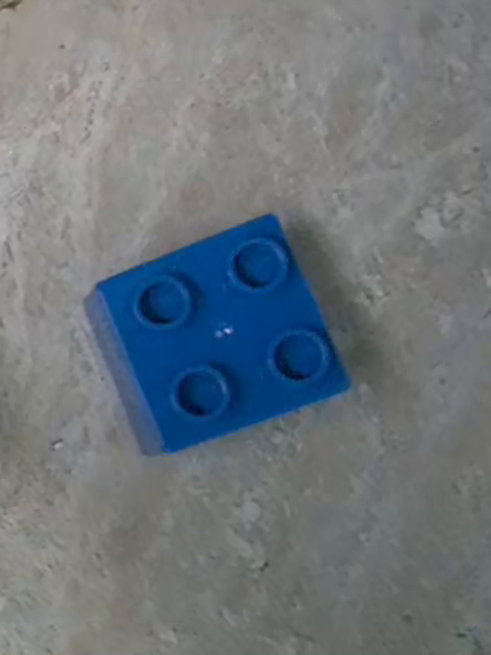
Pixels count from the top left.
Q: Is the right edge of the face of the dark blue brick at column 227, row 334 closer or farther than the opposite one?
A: Farther
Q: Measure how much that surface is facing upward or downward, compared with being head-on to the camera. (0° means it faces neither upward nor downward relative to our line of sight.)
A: 6 deg up
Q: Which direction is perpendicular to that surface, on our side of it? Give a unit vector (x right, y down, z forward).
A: (0.25, -0.10, -0.96)
